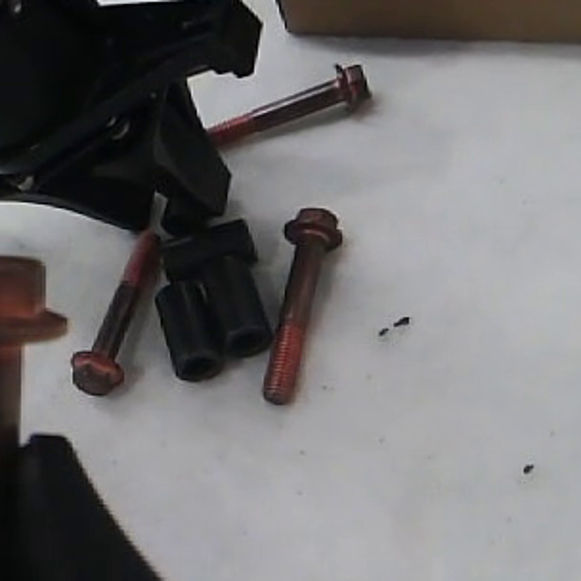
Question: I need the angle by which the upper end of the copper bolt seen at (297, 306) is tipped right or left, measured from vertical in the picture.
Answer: 13° right

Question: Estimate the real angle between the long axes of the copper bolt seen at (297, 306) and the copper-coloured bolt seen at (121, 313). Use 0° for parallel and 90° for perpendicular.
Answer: 8°

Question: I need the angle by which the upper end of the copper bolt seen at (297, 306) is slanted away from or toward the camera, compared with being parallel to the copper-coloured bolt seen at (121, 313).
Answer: 8° toward the camera

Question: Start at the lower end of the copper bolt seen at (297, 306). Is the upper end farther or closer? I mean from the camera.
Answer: farther

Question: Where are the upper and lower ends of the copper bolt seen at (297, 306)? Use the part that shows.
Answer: (319, 208) and (276, 404)

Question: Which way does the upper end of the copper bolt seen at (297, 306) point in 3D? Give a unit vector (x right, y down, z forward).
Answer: [0.19, -0.85, 0.49]

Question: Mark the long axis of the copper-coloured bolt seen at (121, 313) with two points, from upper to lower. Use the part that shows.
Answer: (156, 233) and (87, 393)

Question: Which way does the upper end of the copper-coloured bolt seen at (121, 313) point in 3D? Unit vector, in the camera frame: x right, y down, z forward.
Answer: [0.23, -0.77, 0.60]

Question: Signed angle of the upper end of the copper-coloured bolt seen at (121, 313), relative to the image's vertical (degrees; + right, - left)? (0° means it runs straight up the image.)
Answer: 23

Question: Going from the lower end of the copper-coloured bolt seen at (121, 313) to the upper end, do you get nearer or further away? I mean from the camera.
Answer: further away

